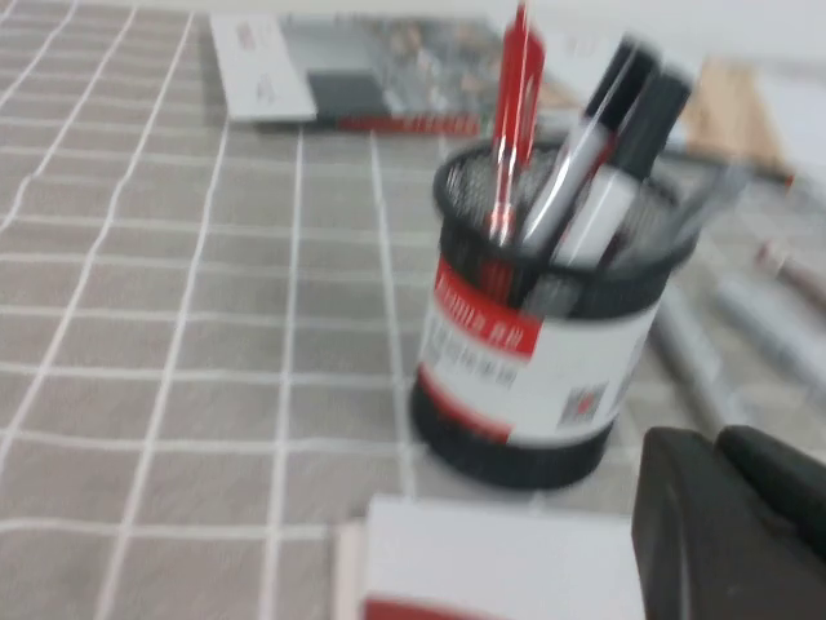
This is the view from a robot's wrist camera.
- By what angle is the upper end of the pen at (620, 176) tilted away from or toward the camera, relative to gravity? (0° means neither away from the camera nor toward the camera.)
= away by 32°
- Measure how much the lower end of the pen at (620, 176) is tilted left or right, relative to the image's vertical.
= left by 28°
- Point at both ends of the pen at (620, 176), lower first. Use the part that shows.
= (570, 269) and (675, 75)
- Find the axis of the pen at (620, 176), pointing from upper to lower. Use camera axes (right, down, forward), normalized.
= [-0.45, 0.89, 0.13]
